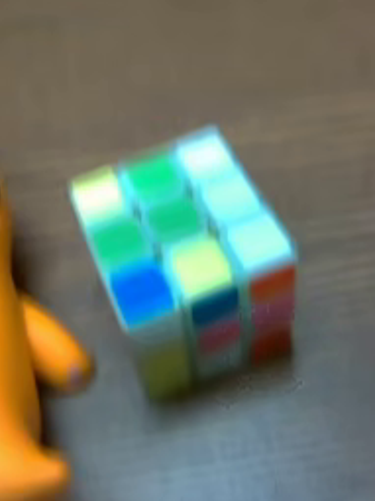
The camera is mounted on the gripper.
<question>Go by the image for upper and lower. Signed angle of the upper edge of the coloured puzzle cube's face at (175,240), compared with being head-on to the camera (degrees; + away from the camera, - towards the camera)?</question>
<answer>34</answer>
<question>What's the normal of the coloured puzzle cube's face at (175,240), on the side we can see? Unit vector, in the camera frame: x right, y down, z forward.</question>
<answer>(-0.08, -0.54, -0.84)</answer>
